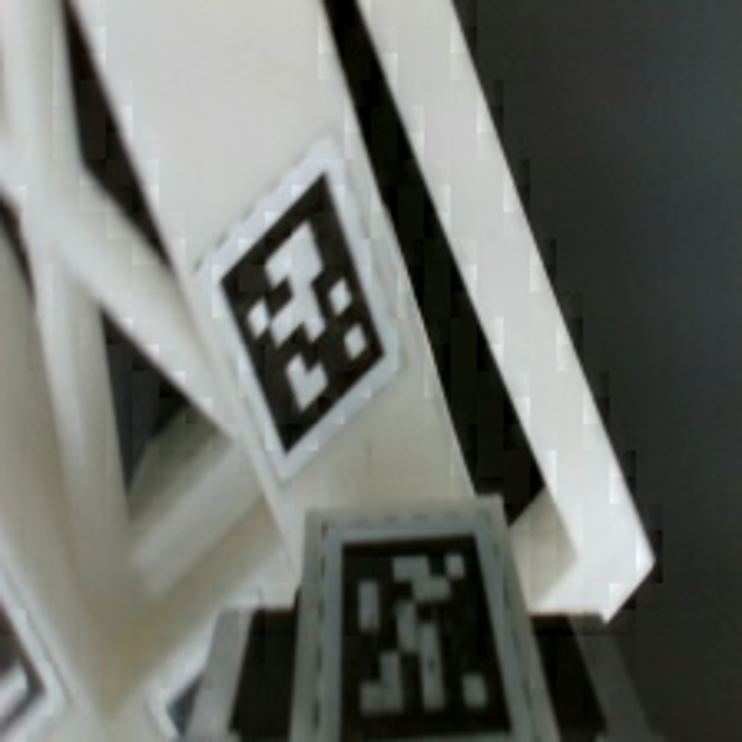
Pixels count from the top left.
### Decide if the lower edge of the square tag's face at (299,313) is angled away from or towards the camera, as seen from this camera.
Away.

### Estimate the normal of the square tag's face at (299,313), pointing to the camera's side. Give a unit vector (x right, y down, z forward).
x=0.02, y=0.29, z=-0.96

